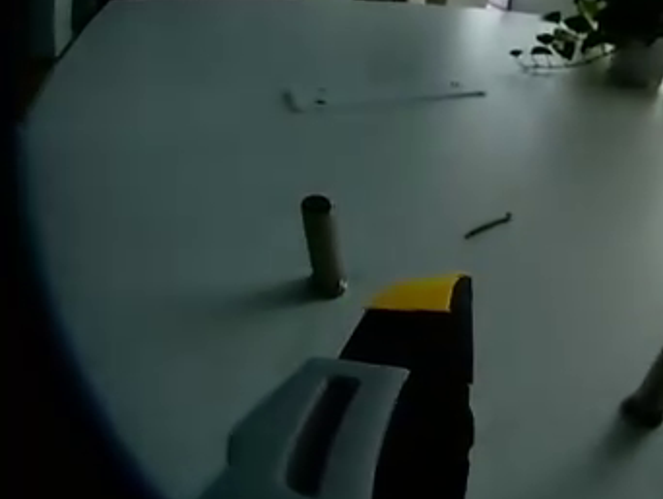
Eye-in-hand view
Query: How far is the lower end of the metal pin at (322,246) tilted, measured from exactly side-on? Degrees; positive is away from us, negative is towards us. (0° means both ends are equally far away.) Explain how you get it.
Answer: Ends: lower (333,298); upper (315,194)
Axis, upper to lower (right, down, forward): x=0.09, y=0.75, z=0.66
Result: 41
